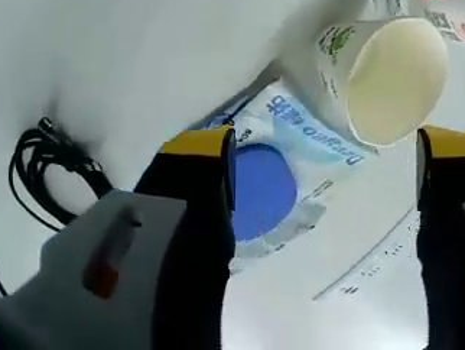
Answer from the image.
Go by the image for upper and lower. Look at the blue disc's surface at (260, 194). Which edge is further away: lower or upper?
lower
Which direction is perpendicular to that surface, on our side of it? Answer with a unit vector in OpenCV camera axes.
(0.03, 0.54, -0.84)
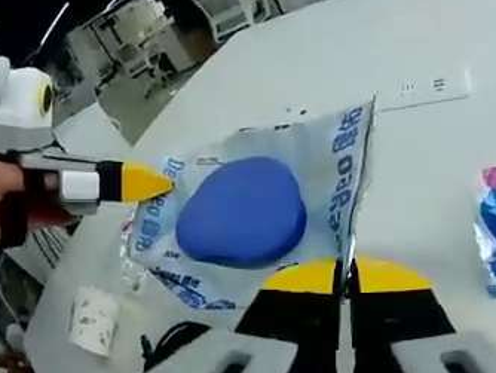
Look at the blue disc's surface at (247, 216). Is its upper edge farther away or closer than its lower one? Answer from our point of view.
farther away
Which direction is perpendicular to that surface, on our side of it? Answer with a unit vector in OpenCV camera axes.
(-0.67, -0.44, -0.60)
